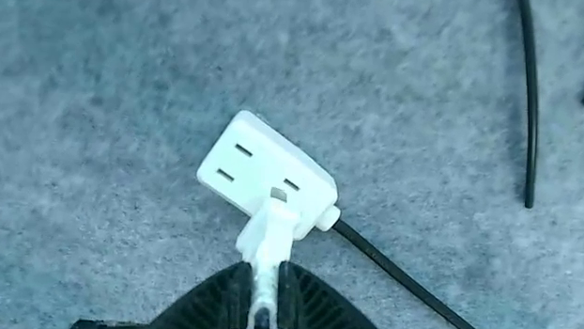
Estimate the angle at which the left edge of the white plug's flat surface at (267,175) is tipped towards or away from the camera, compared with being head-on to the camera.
7° away
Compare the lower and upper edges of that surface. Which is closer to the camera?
upper
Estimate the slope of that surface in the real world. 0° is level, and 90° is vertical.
1°
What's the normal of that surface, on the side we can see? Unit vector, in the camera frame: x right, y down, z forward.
x=-0.06, y=0.31, z=-0.95
